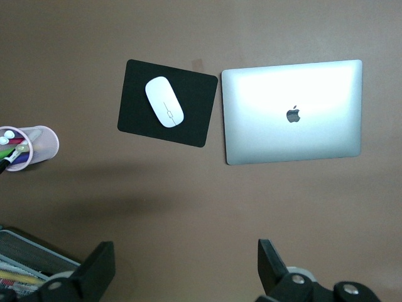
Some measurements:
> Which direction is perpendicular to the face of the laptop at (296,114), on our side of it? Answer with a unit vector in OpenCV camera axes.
(-0.03, 0.14, -0.99)
